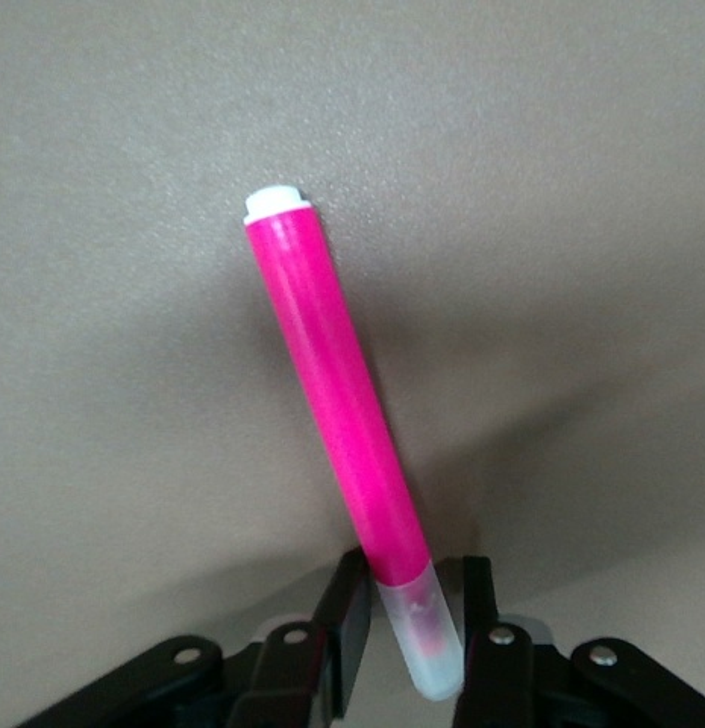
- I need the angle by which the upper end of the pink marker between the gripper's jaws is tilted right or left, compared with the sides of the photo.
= left by 19 degrees
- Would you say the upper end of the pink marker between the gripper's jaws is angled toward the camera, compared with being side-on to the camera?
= yes
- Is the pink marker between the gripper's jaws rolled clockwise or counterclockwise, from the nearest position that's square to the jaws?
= counterclockwise
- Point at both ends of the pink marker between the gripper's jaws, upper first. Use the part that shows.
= [269, 187] and [449, 696]
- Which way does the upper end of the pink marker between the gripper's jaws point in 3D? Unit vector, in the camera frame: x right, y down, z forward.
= (-0.31, -0.93, -0.22)
